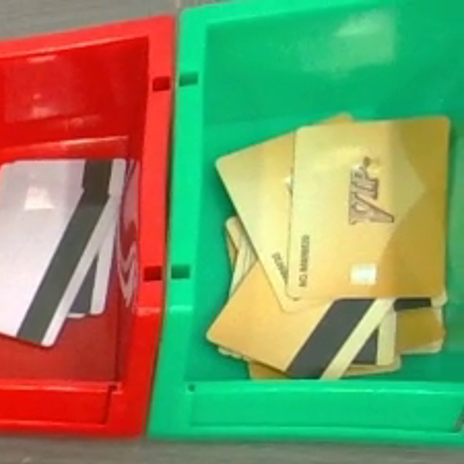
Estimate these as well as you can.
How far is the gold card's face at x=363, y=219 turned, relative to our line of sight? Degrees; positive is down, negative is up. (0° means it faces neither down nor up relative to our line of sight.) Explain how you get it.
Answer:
Normal (right, down, forward): (0.15, -0.44, -0.89)
Result: -27
